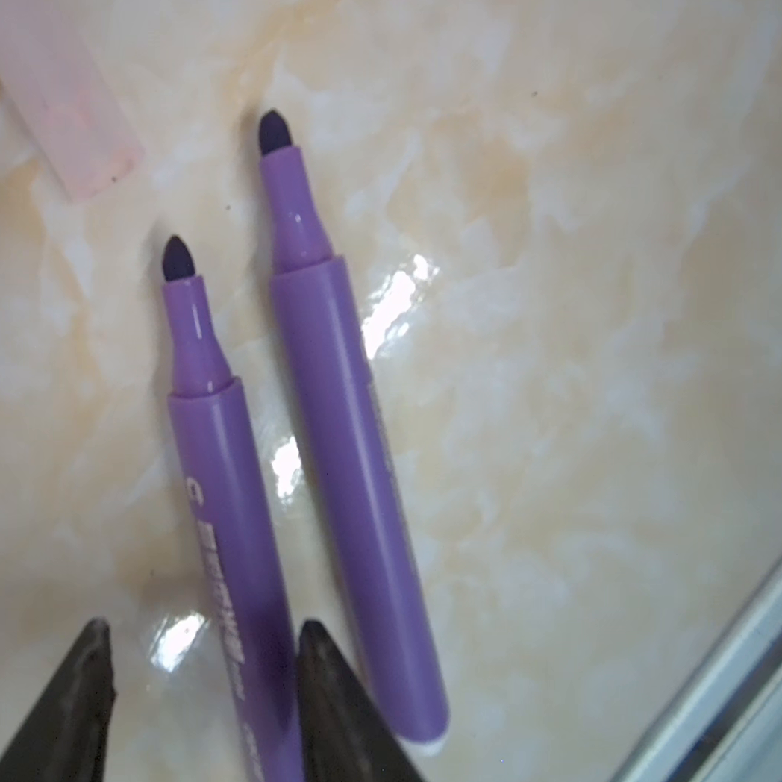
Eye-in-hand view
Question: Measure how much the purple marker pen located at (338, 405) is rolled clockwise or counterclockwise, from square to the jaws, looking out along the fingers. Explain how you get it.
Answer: Ends: upper (267, 112); lower (419, 750)
Axis, lower to upper (right, down, forward): (-0.20, -0.94, -0.29)
Fingers: (-0.32, -0.49, 0.81)
Result: 17 degrees counterclockwise

